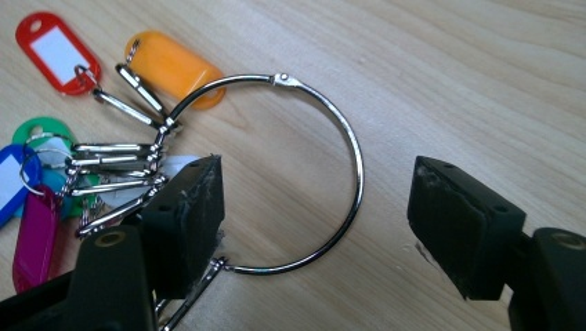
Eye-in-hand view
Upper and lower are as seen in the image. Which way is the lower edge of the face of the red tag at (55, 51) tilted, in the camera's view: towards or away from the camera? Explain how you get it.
Normal (right, down, forward): x=0.03, y=-0.19, z=-0.98
Result: Towards.
